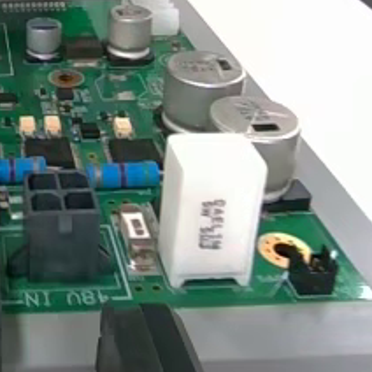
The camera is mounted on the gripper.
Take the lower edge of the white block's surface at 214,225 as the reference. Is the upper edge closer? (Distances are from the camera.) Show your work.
Normal (right, down, forward): x=0.25, y=0.50, z=-0.83
Result: Yes.
